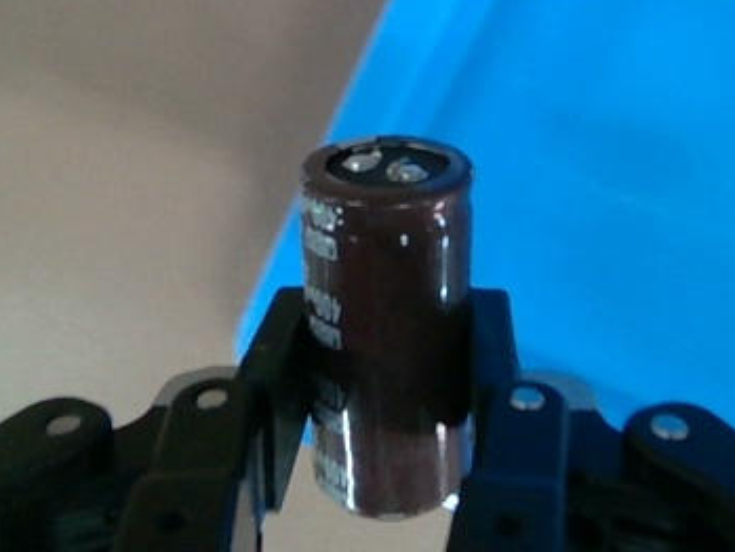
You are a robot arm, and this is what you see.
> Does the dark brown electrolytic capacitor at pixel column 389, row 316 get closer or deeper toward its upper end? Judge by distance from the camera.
Closer.
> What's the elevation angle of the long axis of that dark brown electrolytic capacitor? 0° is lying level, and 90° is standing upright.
10 degrees.
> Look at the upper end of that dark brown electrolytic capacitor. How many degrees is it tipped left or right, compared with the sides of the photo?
Left by 1 degree.
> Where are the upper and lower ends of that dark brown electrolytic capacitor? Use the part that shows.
column 385, row 137 and column 393, row 518
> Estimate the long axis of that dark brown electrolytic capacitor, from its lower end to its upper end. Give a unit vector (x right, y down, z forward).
x=-0.03, y=-0.89, z=-0.45
